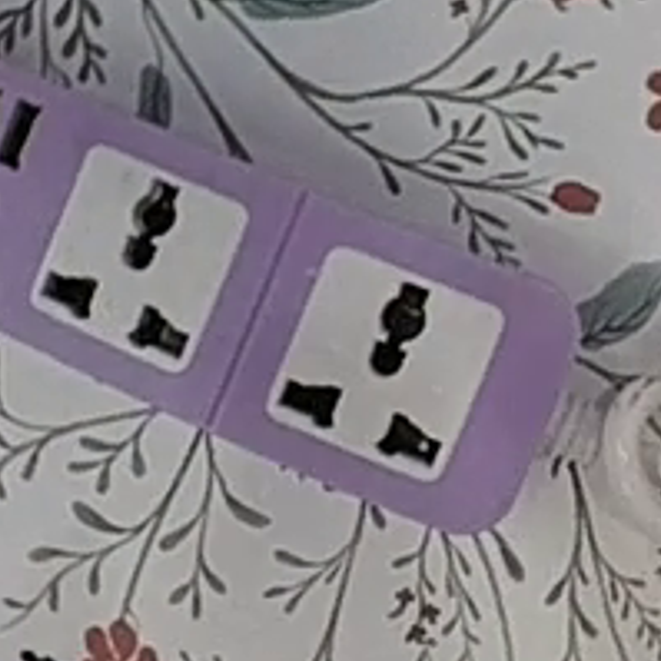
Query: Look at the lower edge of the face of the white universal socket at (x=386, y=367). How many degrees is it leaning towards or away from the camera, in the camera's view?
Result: away by 4°
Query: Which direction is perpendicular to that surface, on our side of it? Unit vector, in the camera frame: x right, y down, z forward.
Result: x=-0.14, y=0.03, z=-0.99
